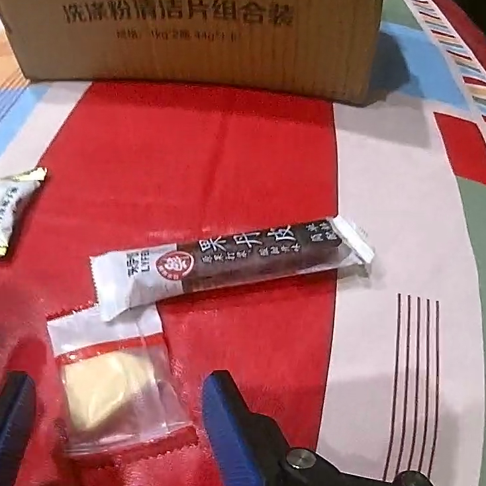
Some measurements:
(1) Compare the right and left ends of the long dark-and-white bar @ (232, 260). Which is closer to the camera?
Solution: left
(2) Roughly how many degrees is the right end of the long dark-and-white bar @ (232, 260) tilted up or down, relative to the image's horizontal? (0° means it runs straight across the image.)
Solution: 11° up
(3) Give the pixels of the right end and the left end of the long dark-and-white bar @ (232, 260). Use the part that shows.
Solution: (369, 233) and (93, 287)
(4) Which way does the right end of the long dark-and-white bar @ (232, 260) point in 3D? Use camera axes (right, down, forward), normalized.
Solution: (0.97, -0.19, 0.17)
